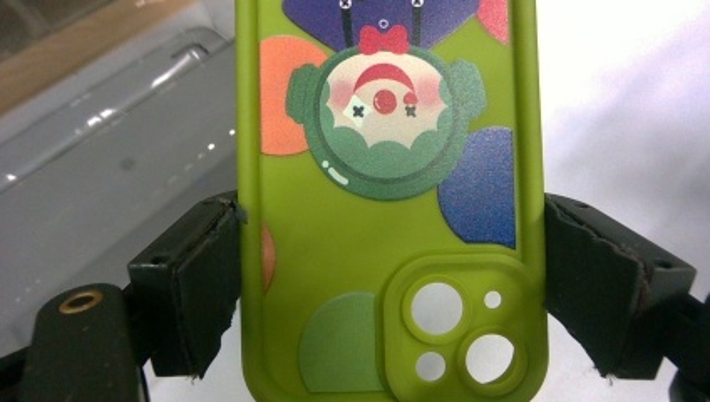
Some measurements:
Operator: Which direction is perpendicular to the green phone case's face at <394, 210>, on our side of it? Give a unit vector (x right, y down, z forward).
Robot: x=-0.02, y=-0.01, z=-1.00
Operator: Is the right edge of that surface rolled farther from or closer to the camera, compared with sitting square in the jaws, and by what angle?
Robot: Closer to the camera by 1°.
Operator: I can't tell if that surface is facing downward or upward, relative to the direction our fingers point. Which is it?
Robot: Upward.
